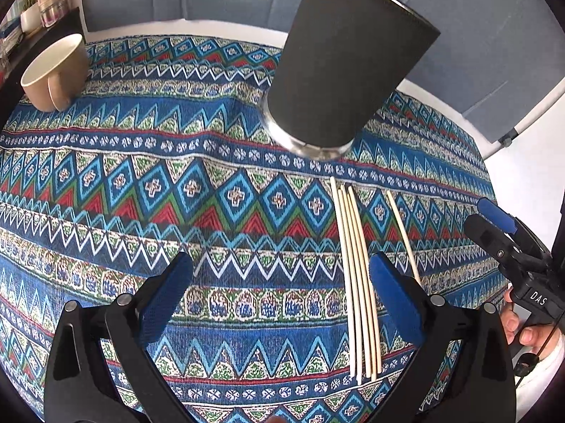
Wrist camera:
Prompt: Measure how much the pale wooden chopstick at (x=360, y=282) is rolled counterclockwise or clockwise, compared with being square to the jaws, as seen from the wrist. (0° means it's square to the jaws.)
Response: 8° CCW

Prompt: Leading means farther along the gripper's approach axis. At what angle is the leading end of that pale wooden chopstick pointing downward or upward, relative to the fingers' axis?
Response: 53° up

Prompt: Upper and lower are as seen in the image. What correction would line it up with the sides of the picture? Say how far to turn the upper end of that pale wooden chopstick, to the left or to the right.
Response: turn it 7° right

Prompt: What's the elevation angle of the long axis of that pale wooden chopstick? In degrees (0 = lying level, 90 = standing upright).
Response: 0°

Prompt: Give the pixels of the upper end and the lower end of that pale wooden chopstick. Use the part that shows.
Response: (x=343, y=185) and (x=368, y=377)

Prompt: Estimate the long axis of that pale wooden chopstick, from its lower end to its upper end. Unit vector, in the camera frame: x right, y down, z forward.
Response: (-0.11, -0.95, 0.29)

